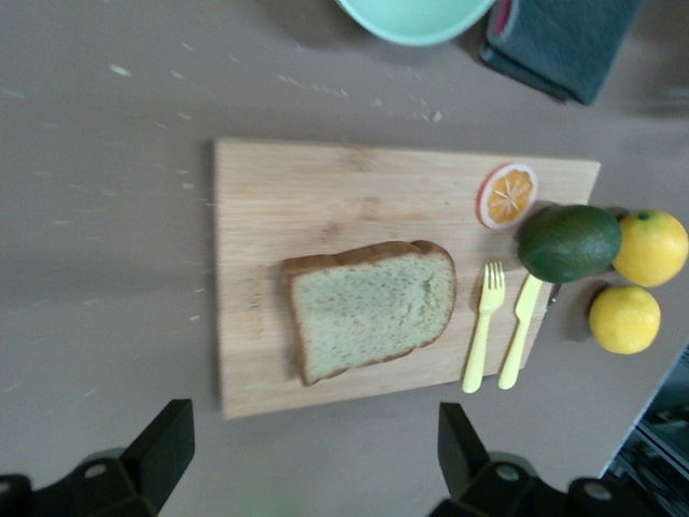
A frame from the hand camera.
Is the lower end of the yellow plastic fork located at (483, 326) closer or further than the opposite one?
Further.
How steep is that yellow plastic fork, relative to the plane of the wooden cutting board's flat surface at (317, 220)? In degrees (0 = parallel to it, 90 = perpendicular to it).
2 degrees.
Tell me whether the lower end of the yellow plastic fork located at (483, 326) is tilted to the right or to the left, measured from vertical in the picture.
To the left.
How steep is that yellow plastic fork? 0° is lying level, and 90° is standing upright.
2 degrees.
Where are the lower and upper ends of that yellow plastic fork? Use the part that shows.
(468, 393) and (498, 261)
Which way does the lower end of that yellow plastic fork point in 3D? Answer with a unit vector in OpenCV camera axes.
(-0.02, 0.88, 0.48)
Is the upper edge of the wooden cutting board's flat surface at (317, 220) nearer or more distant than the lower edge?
Nearer.
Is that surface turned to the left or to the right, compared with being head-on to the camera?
To the right.
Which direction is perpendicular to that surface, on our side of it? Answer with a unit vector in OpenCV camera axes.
(0.32, 0.43, -0.84)
